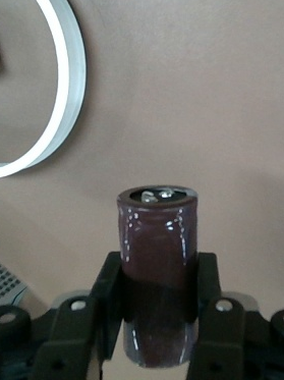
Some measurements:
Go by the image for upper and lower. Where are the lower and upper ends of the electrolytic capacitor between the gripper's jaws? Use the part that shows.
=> (161, 367) and (156, 186)
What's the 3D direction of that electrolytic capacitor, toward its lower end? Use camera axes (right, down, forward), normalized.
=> x=0.03, y=0.97, z=0.26
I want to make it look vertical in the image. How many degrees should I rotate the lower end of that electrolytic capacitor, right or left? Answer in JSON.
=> {"turn": "left", "degrees": 1}
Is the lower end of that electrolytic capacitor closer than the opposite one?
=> no
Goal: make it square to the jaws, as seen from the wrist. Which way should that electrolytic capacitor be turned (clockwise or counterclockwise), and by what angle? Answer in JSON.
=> {"turn": "none", "degrees": 0}
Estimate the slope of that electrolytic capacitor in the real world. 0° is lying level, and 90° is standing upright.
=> 3°
